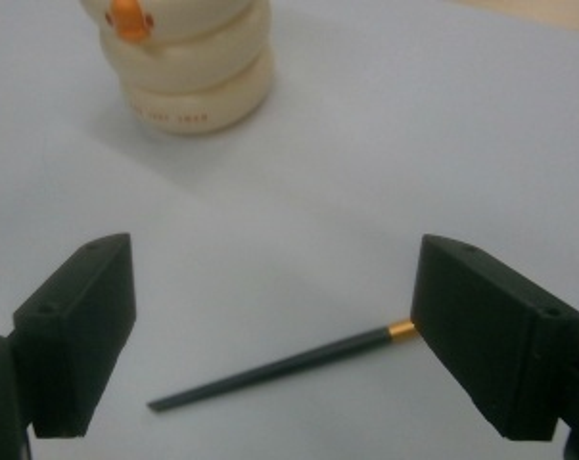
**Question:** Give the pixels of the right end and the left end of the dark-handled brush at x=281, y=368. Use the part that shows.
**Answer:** x=414, y=326 and x=148, y=409

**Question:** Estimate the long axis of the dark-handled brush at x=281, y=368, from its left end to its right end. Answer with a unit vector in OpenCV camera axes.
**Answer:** [0.95, -0.30, 0.12]

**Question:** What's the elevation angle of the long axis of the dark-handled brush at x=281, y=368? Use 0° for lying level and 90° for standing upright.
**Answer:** 2°

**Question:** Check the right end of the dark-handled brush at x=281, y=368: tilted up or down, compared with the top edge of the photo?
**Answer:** up

